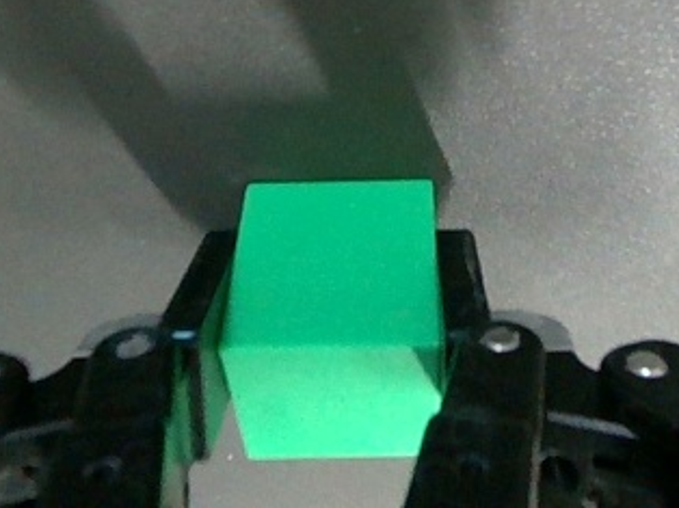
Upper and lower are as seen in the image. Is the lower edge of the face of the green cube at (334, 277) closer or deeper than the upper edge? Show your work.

Normal (right, down, forward): (-0.05, -0.58, -0.81)
Result: Closer.

